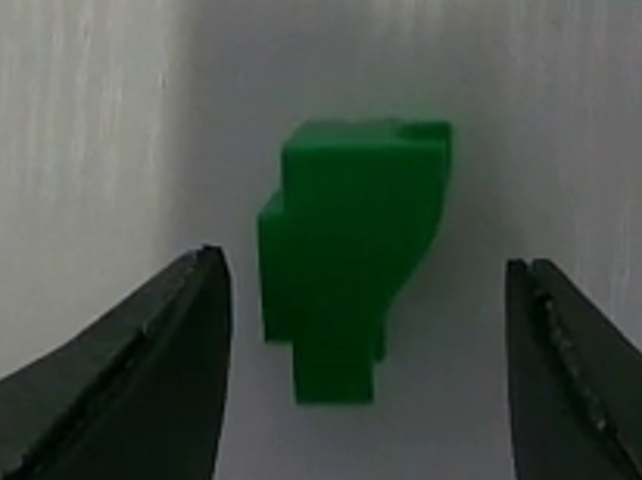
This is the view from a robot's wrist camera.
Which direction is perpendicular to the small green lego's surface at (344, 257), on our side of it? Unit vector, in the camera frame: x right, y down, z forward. x=-0.18, y=0.30, z=-0.94
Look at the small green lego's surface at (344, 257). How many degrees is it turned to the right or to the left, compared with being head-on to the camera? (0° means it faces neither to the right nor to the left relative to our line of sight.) 10 degrees left
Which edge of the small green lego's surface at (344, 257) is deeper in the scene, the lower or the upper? lower
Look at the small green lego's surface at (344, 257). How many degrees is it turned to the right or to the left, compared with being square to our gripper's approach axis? 7 degrees left
